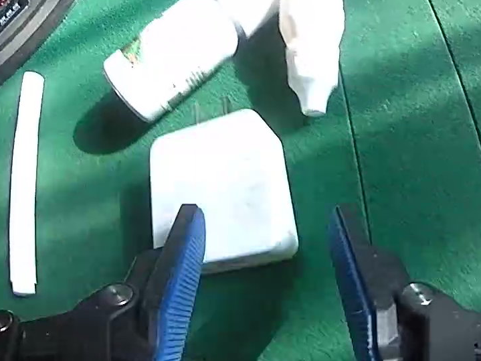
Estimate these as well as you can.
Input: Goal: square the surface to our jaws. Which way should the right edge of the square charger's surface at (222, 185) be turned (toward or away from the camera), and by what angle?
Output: turn it 15 degrees away from the camera
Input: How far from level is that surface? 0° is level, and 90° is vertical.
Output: 1 degree
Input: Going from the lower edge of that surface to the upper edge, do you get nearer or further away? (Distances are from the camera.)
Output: further away
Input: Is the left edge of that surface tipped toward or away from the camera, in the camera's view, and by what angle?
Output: 22 degrees away
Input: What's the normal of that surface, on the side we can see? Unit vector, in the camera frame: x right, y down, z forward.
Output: x=-0.32, y=-0.31, z=-0.90
